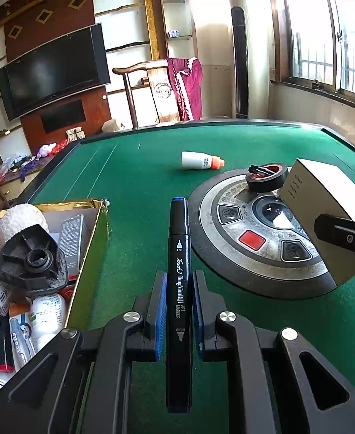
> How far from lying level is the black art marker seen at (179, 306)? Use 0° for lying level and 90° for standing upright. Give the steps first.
Ends: upper (179, 197); lower (179, 413)
Axis, lower to upper (right, down, forward): [0.01, -0.76, 0.65]
Up: [-0.10, -0.75, -0.65]
Result: 9 degrees
